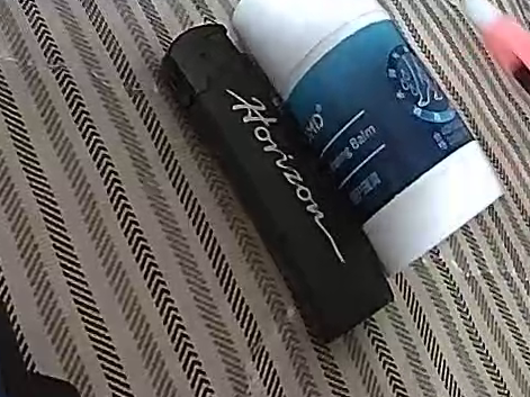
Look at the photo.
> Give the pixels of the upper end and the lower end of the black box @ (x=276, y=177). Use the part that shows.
(x=185, y=33) and (x=354, y=327)
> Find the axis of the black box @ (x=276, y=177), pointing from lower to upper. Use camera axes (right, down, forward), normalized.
[-0.50, -0.84, 0.18]
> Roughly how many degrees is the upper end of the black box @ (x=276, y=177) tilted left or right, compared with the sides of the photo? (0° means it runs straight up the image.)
30 degrees left.
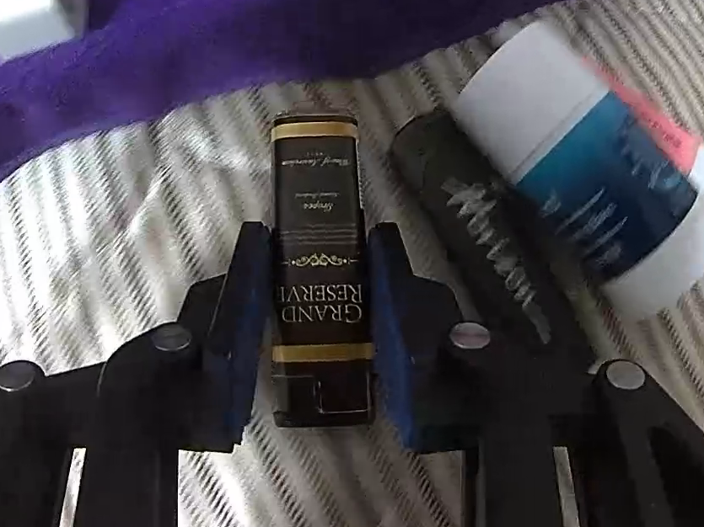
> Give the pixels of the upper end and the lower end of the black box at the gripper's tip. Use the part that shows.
(x=308, y=113) and (x=330, y=427)
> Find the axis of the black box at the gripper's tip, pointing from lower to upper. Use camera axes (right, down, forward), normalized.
[-0.09, -0.99, 0.09]
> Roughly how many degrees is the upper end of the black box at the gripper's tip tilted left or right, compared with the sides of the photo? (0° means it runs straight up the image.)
4 degrees left.
